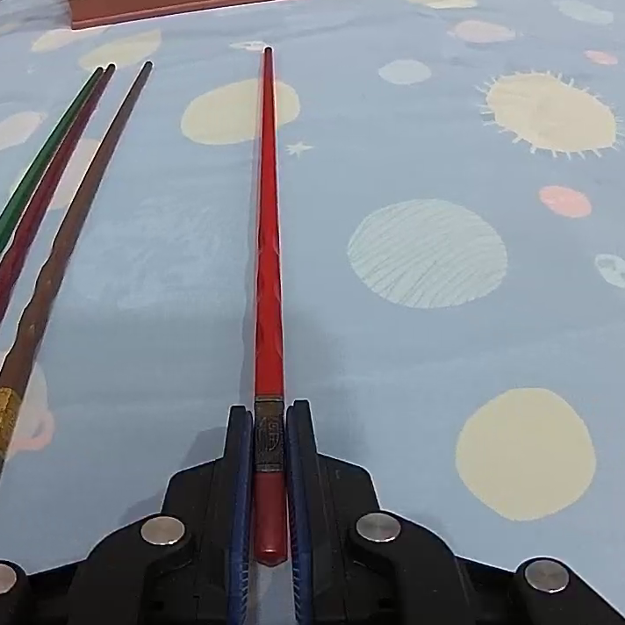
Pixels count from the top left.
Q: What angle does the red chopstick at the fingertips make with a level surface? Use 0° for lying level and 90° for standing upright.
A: 1 deg
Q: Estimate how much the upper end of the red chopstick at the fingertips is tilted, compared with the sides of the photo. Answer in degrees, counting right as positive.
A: -1
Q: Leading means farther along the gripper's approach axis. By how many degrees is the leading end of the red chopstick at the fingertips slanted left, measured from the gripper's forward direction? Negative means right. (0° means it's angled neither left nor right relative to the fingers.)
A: 1
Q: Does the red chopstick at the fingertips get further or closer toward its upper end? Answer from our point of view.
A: further
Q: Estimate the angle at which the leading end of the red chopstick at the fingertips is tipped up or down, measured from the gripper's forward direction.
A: up by 33 deg
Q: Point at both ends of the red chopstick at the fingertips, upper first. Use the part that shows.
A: (266, 48) and (271, 566)
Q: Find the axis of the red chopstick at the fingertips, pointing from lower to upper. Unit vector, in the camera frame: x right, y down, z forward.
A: [-0.06, -0.76, 0.64]
